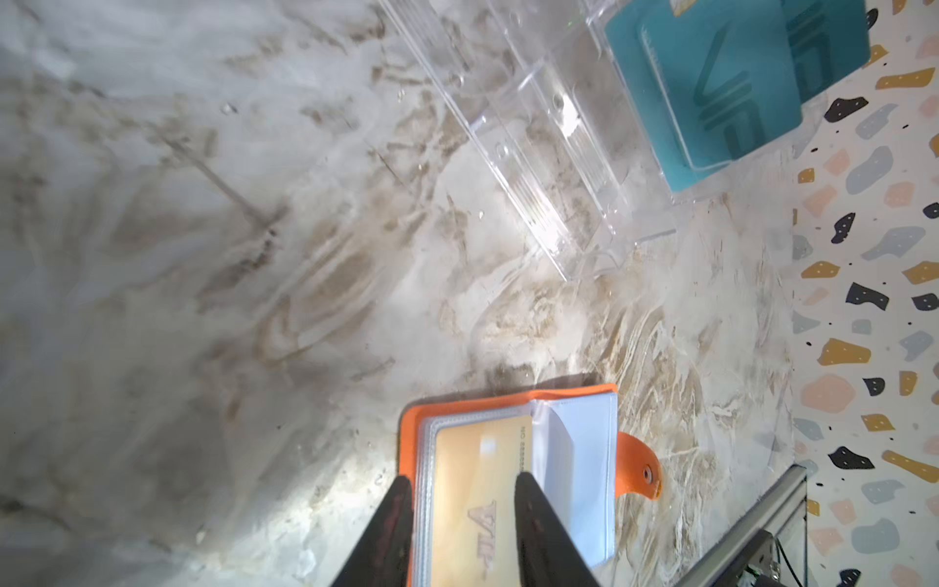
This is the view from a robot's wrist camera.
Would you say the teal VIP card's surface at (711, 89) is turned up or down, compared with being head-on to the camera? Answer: Down
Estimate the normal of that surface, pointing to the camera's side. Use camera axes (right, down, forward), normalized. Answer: [-0.17, 0.61, -0.78]
